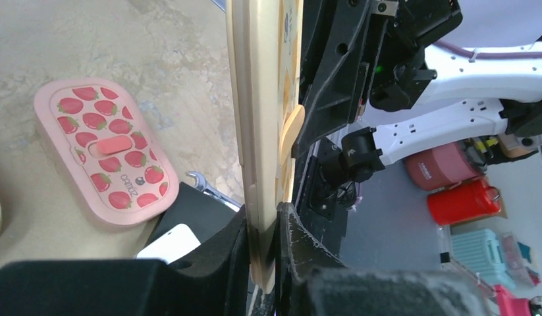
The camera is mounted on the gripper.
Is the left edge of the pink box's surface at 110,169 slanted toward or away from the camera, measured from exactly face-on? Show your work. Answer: Normal (right, down, forward): [0.58, -0.40, -0.71]
Result: toward
